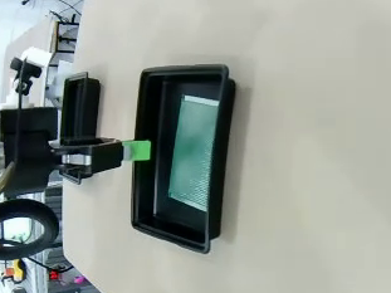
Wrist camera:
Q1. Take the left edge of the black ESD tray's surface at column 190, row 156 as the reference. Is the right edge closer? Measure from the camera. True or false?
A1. True.

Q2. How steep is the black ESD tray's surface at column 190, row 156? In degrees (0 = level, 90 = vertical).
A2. 2°.

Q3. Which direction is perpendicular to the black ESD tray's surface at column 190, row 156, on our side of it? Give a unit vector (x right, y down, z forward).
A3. x=-0.83, y=0.00, z=-0.55

